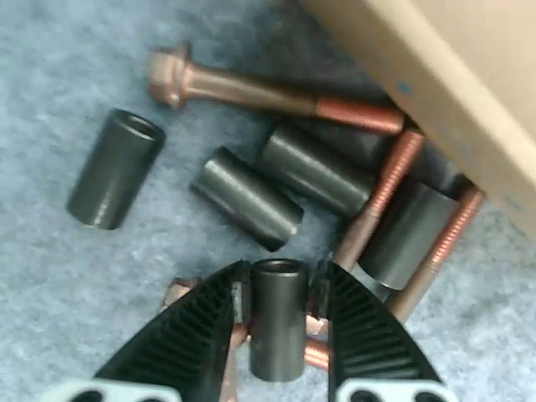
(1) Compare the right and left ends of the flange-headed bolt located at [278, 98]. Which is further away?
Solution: right
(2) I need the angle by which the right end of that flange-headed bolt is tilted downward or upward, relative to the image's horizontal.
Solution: 11° down
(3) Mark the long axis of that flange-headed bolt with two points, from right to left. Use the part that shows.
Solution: [404, 122] and [148, 73]
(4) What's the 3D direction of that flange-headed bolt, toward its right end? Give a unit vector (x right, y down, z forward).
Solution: [0.98, 0.13, 0.17]
